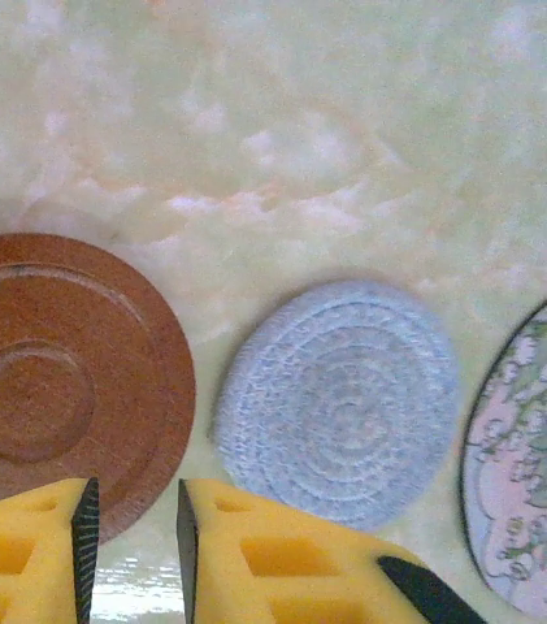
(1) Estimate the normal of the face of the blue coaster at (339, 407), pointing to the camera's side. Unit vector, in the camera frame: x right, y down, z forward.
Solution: x=0.50, y=0.15, z=-0.85
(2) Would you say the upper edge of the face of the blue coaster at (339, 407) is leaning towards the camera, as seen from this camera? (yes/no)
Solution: yes
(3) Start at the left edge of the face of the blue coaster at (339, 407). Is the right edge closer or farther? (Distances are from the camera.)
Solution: farther
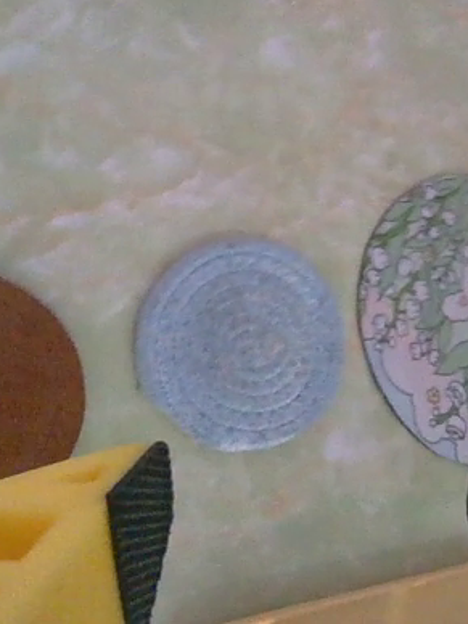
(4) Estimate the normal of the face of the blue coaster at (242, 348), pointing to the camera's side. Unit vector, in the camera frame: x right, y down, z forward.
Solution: x=0.34, y=-0.08, z=-0.94
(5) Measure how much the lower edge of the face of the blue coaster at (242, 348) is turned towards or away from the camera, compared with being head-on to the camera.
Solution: towards the camera by 2°
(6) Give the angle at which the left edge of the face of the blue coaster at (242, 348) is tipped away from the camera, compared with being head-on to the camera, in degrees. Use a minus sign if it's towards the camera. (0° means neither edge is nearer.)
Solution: -21
